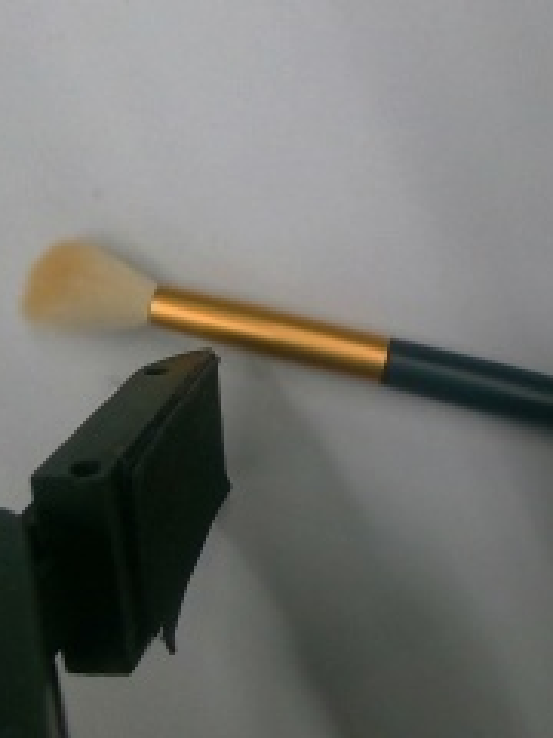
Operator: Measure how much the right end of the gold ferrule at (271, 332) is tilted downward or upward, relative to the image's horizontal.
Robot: downward by 13°
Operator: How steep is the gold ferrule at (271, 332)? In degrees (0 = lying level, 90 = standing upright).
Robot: 0°
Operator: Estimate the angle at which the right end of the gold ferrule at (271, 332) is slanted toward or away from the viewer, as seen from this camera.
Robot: toward the viewer by 7°
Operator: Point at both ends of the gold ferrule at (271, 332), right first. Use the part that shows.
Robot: (386, 358) and (150, 303)
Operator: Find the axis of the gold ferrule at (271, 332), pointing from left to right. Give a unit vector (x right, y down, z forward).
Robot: [0.97, 0.23, -0.09]
